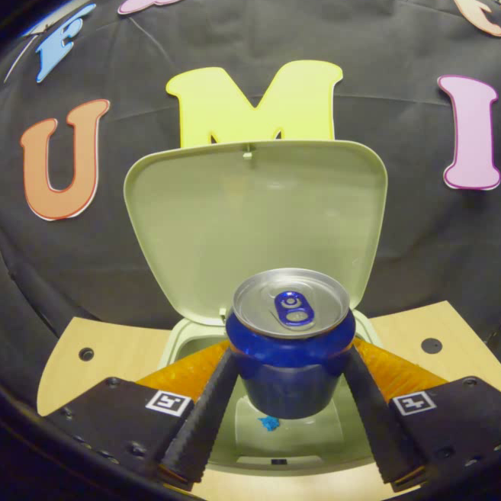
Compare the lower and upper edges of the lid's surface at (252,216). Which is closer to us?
upper
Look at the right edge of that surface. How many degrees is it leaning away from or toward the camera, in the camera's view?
toward by 1°
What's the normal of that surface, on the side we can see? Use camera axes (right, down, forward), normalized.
(-0.01, 0.59, -0.81)
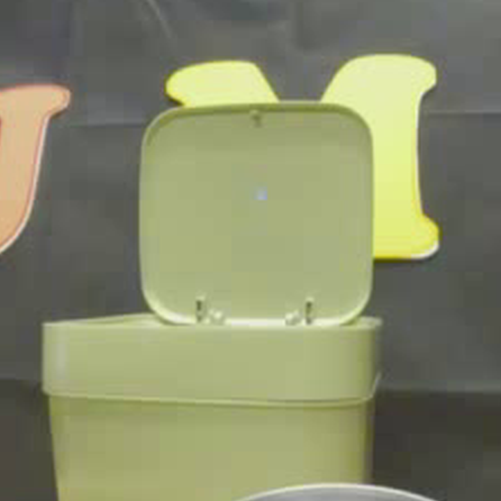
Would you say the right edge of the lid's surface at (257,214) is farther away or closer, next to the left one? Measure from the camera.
closer
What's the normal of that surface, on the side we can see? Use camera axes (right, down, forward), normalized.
(-0.17, 0.03, -0.98)
